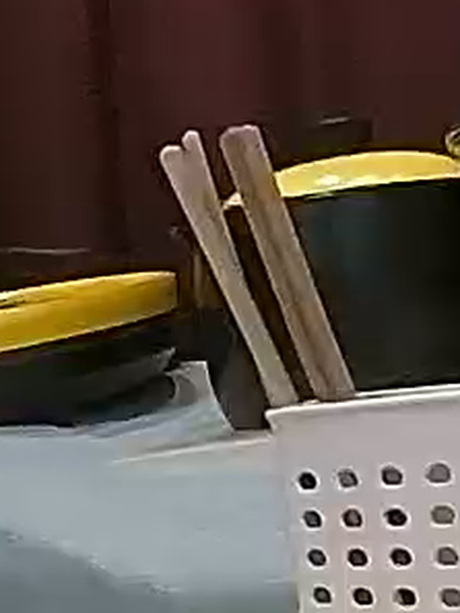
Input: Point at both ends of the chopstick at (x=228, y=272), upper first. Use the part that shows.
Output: (x=172, y=138) and (x=287, y=407)
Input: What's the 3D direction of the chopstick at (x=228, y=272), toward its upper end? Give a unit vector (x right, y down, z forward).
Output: [-0.41, -0.91, -0.11]
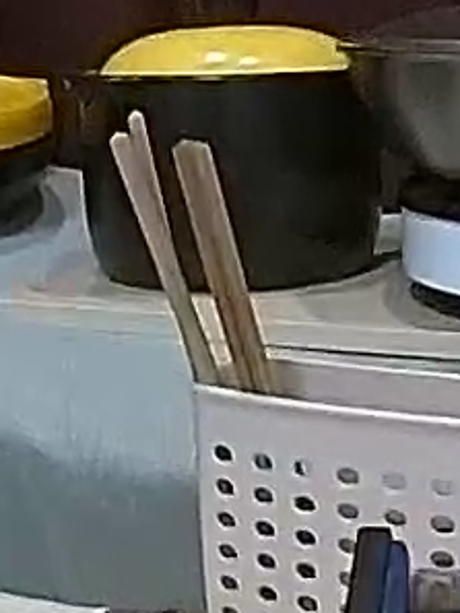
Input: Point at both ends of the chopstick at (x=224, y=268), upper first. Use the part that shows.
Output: (x=188, y=137) and (x=262, y=399)
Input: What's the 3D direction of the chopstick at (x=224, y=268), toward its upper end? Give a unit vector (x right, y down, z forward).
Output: [-0.26, -0.88, -0.40]
